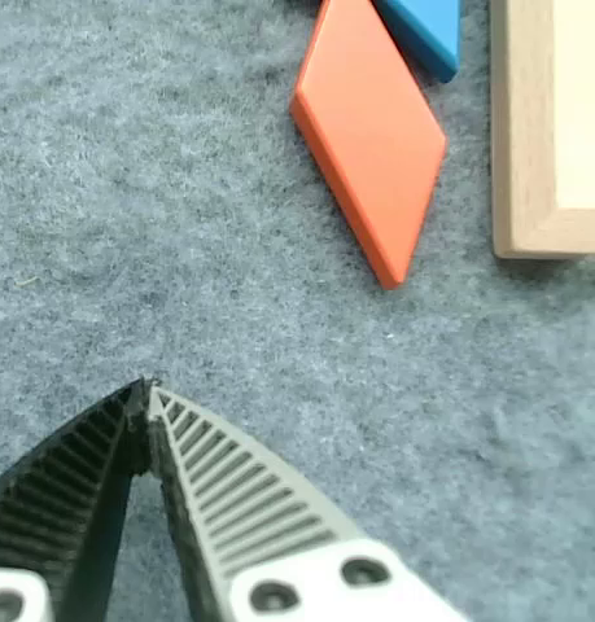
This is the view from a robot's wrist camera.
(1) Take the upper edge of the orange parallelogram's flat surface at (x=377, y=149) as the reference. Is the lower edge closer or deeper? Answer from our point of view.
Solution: Closer
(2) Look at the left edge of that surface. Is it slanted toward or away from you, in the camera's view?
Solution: Toward me
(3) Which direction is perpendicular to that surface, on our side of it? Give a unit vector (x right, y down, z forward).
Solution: [0.15, -0.08, -0.98]
